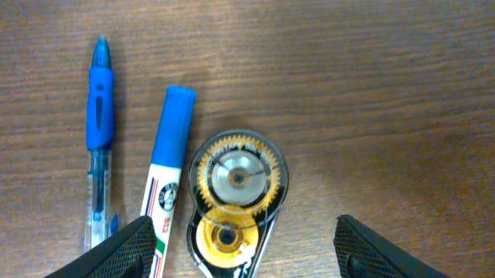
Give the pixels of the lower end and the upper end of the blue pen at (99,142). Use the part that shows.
(98,248) and (101,37)
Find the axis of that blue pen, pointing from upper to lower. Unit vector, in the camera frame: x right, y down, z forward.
x=0.01, y=1.00, z=-0.05
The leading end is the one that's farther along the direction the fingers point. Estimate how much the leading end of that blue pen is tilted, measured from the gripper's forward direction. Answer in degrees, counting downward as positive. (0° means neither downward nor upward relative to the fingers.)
-61
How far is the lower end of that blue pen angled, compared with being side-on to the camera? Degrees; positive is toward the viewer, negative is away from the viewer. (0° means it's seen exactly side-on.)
2
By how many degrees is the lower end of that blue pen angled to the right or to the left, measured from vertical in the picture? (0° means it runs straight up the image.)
1° left
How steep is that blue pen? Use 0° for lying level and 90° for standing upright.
1°
